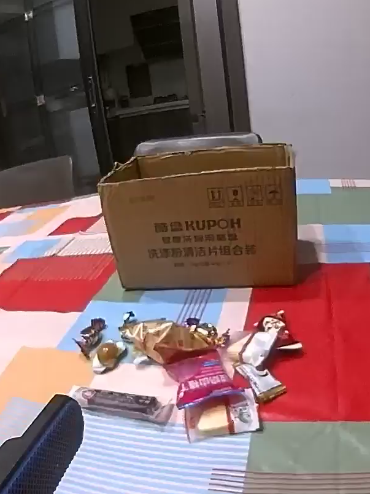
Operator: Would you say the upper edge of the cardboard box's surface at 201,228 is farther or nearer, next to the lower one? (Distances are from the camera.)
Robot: nearer
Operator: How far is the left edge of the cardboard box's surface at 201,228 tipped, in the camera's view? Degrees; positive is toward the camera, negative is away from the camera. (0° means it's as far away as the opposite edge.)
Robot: -12
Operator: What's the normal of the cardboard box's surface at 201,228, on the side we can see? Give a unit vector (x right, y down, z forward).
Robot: x=-0.22, y=0.47, z=-0.86
